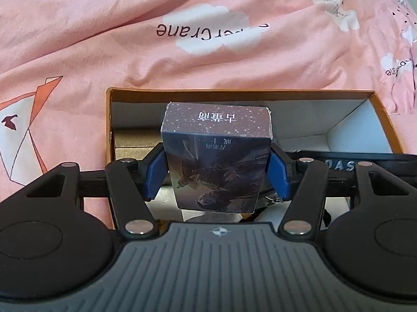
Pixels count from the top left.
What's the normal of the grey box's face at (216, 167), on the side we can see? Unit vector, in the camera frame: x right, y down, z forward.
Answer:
[-0.07, 0.70, -0.71]
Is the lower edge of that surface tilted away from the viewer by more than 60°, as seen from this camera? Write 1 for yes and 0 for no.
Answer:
0
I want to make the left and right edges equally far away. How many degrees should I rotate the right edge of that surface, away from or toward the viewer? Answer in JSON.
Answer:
{"turn": "away", "degrees": 4}
